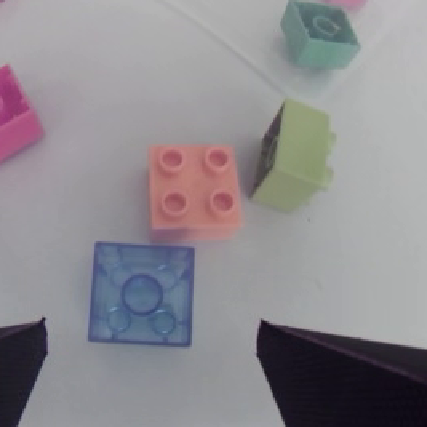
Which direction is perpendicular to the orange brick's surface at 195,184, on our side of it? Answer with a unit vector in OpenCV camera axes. x=0.17, y=-0.33, z=-0.93
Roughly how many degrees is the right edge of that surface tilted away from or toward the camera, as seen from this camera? 8° away
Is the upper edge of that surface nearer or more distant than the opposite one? More distant
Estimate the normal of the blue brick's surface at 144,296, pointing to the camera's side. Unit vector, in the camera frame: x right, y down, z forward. x=0.17, y=-0.29, z=-0.94
